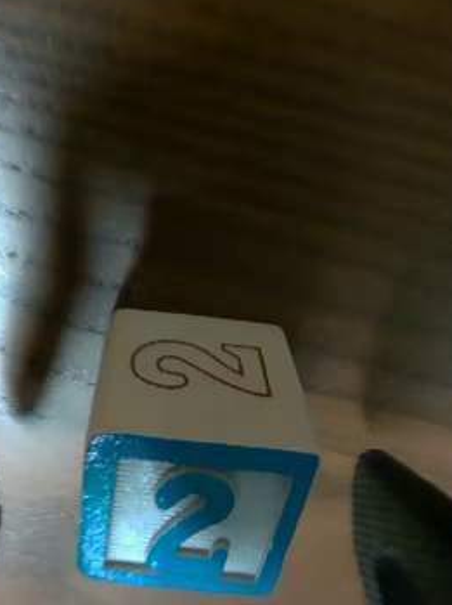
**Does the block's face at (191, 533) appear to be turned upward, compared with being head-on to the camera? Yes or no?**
no

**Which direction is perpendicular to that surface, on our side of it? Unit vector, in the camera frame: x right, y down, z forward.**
x=0.07, y=0.49, z=-0.87

